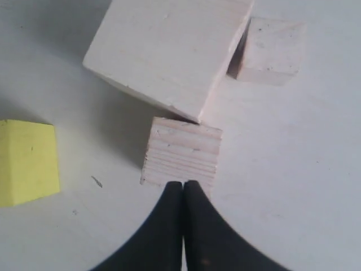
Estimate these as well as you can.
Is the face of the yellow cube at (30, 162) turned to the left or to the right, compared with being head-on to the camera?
Right
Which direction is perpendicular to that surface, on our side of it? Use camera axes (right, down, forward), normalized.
[0.98, -0.15, -0.10]
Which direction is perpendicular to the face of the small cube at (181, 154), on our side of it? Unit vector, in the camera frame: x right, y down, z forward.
[-0.11, -0.06, -0.99]
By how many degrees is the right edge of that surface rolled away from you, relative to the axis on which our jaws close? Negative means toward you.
-8
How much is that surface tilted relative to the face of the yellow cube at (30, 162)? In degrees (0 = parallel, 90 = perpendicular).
90 deg
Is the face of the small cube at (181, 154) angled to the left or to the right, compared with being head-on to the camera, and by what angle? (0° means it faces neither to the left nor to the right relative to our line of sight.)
Left by 6 deg
